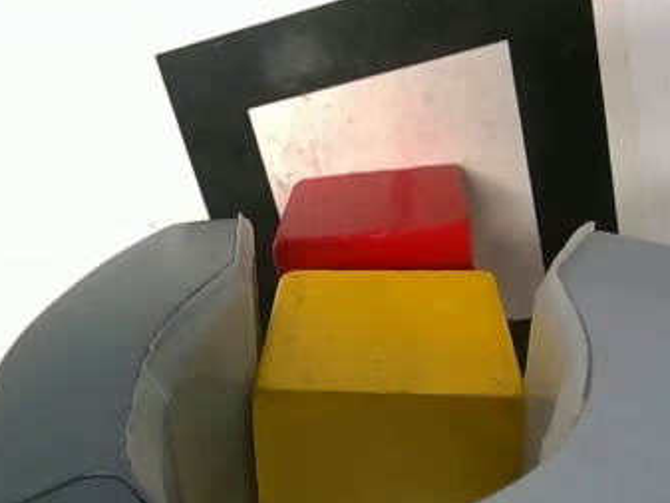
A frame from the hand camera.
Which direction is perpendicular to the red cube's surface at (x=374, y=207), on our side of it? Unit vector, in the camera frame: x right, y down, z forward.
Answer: [-0.11, -0.91, -0.40]
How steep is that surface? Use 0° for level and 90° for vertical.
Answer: 89°
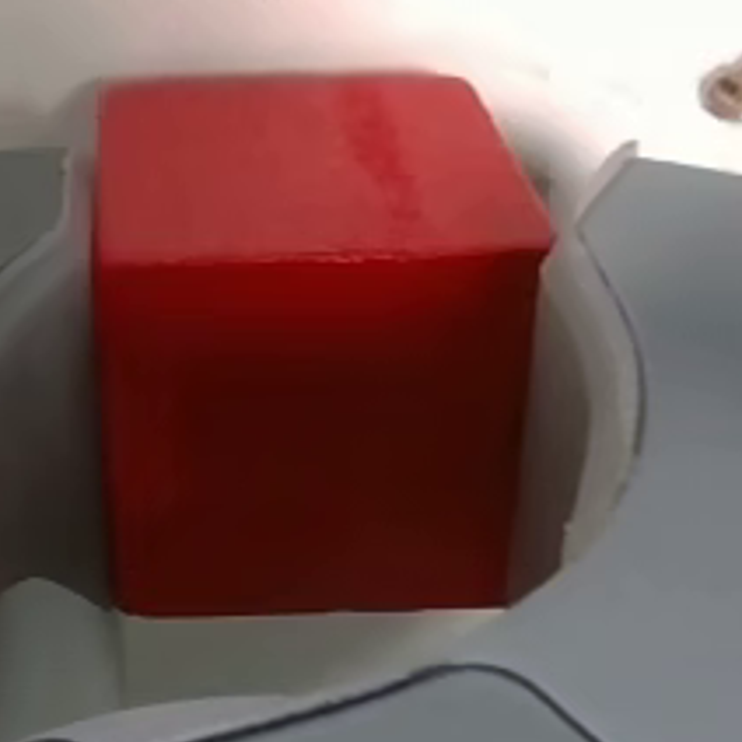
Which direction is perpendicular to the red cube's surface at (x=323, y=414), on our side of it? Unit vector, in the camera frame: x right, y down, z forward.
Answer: [0.15, 0.47, -0.87]
